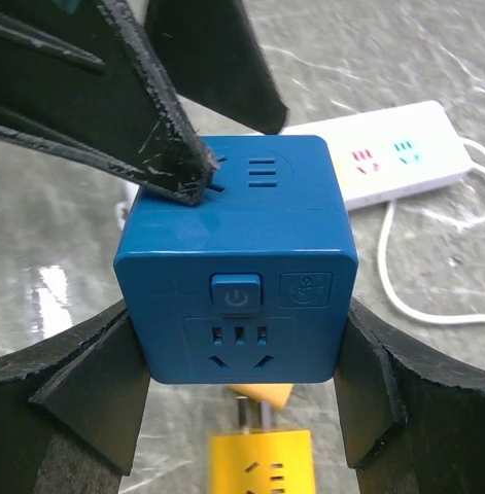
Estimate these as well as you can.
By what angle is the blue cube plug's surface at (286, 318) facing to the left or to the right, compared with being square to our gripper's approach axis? 0 deg
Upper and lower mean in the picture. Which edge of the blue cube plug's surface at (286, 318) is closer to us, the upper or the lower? the upper edge
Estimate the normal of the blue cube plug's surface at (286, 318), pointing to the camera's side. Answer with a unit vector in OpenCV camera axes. (-0.03, 0.64, -0.77)
